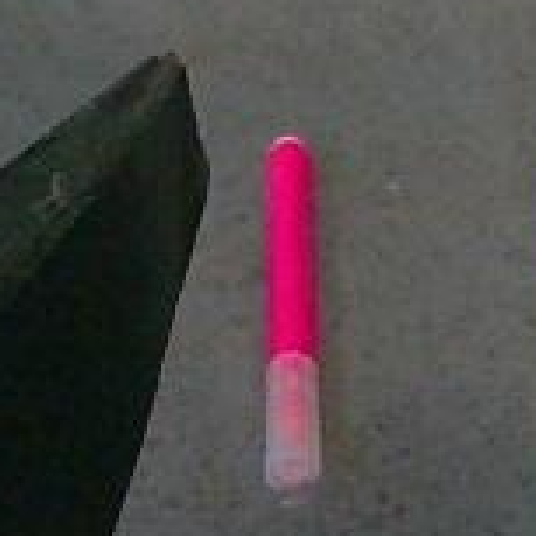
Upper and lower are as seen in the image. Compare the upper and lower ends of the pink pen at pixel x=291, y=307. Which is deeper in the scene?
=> Upper.
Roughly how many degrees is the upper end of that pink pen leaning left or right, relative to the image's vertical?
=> Left by 1 degree.
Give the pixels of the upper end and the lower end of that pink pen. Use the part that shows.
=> x=290, y=137 and x=293, y=488
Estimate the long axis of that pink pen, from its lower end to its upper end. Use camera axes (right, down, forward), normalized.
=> (-0.02, -0.76, 0.65)
